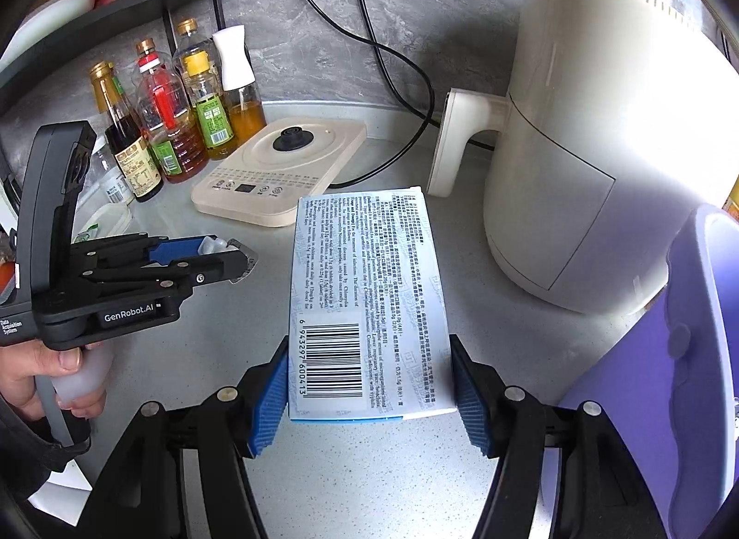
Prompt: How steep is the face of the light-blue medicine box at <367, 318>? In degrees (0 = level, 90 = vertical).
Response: 10°

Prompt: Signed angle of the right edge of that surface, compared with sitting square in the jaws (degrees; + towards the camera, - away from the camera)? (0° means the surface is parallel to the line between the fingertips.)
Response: 0

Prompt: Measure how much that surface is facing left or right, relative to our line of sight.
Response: 0°

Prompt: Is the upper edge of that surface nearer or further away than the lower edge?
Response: Further away

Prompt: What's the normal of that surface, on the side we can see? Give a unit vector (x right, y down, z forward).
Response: (0.00, -0.45, -0.89)

